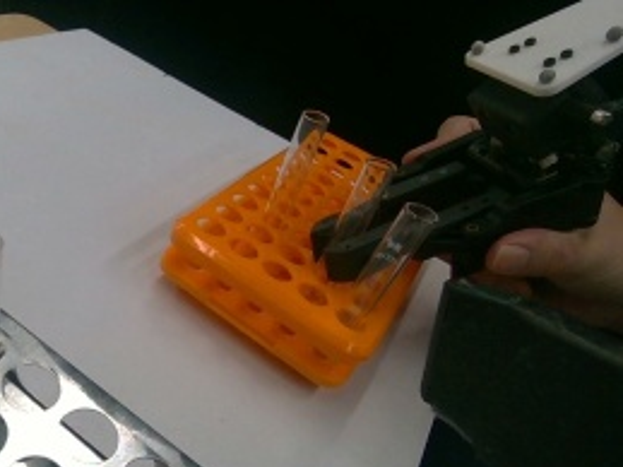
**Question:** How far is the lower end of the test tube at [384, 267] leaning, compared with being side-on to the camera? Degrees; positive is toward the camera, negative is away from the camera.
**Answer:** -31

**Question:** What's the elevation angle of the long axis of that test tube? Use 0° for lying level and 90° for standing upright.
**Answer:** 84 degrees.

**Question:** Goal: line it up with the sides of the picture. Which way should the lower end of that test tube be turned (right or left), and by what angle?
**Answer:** Turn it right by 34 degrees.

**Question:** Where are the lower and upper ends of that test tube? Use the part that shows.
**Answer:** [345, 324] and [425, 206]

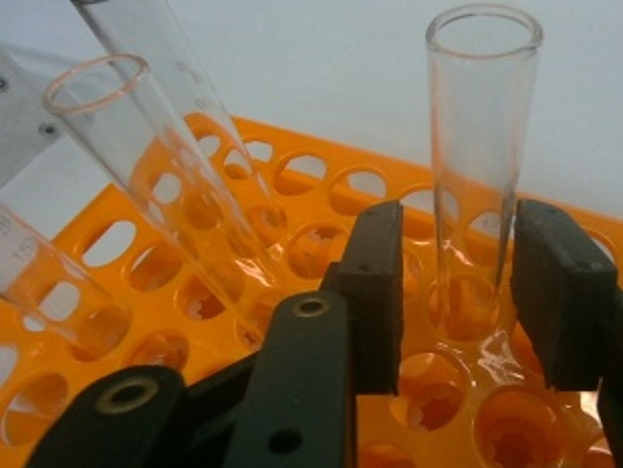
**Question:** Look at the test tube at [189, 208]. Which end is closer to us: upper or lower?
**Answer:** The upper end.

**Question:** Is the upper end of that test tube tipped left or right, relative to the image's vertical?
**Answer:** Left.

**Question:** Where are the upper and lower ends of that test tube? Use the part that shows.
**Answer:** [78, 65] and [278, 322]

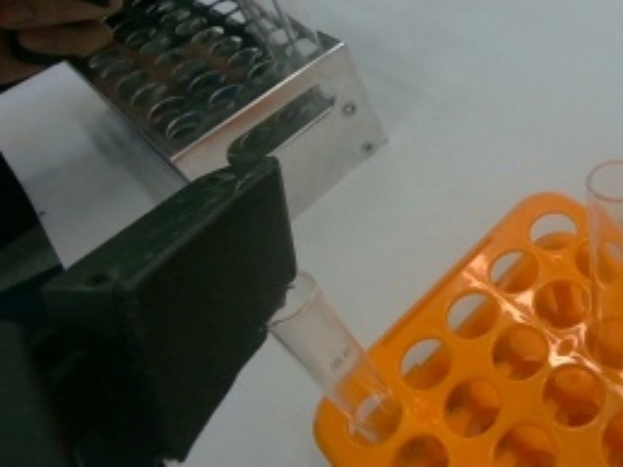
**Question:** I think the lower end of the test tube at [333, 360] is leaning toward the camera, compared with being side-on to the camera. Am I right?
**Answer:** Nope.

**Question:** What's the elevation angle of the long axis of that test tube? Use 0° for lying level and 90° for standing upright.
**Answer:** 86 degrees.

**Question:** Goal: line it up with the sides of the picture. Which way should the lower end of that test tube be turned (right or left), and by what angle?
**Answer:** Turn it left by 38 degrees.

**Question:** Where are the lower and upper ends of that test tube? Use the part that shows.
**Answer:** [391, 433] and [276, 288]

